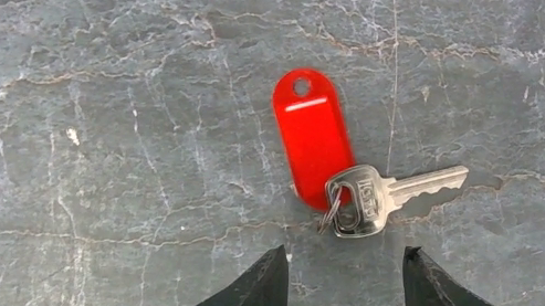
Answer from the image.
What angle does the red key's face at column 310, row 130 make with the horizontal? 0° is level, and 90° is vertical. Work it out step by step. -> Normal (right, down, forward): x=-0.03, y=-0.04, z=-1.00
Up: x=0.02, y=-0.04, z=-1.00
Result: 3°
